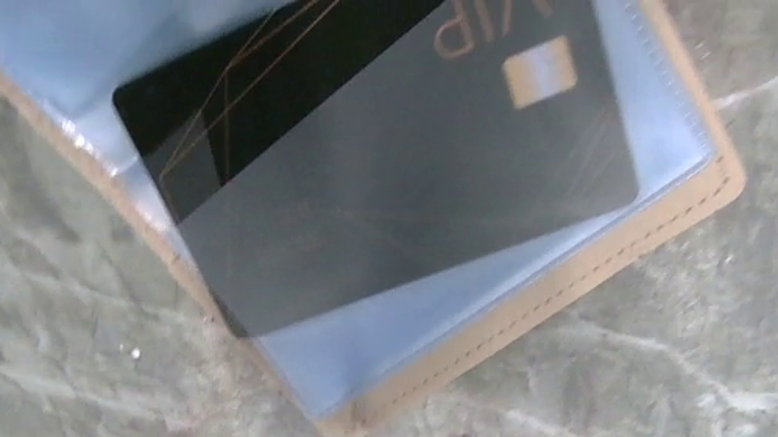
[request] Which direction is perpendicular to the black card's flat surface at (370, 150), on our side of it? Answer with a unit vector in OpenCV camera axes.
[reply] (-0.10, 0.27, -0.96)
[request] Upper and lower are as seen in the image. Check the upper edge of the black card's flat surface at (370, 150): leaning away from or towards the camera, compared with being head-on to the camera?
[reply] towards the camera
